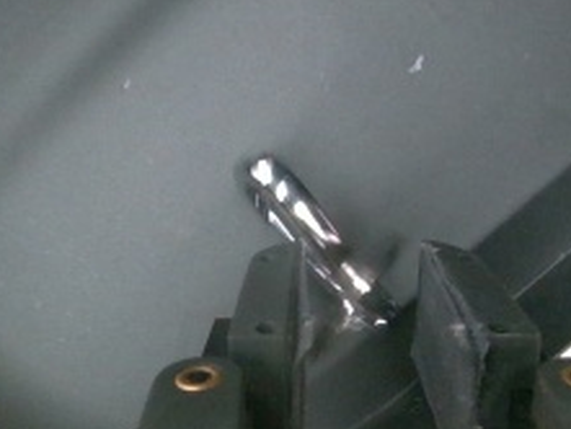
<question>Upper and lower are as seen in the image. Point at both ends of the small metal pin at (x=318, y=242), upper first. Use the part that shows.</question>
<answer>(x=252, y=160) and (x=384, y=324)</answer>
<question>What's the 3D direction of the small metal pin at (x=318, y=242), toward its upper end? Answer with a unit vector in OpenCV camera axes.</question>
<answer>[-0.63, -0.78, -0.01]</answer>
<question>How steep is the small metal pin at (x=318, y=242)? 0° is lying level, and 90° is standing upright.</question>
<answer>1 degree</answer>
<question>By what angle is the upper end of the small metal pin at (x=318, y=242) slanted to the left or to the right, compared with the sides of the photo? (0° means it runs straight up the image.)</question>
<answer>39 degrees left</answer>
